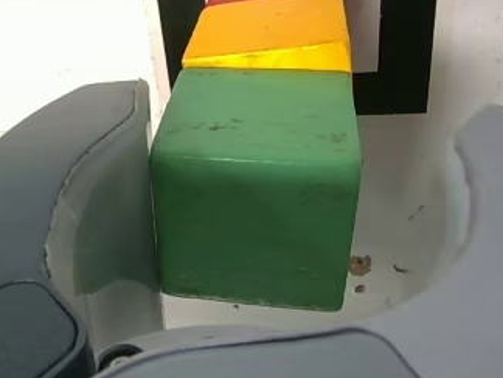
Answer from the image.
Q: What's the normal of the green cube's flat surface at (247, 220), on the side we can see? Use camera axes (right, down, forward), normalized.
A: x=-0.11, y=0.50, z=-0.86
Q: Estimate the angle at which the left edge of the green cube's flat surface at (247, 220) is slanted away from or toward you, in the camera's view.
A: 8° away
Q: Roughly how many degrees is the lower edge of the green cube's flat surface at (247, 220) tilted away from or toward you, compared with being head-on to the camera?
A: 33° away
